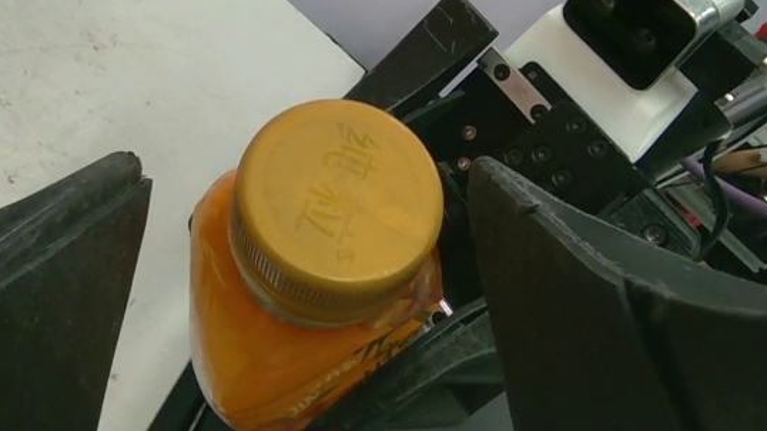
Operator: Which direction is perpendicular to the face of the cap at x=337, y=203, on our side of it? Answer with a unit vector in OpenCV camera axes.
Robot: [0.24, -0.35, -0.91]
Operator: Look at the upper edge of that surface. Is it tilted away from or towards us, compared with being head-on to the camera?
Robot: away from us
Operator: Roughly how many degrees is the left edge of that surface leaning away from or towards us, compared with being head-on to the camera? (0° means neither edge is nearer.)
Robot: towards us by 11 degrees
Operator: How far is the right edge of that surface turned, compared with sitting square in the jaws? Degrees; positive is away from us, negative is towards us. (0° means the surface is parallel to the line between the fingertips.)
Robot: 10
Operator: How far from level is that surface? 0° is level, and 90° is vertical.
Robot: 28 degrees
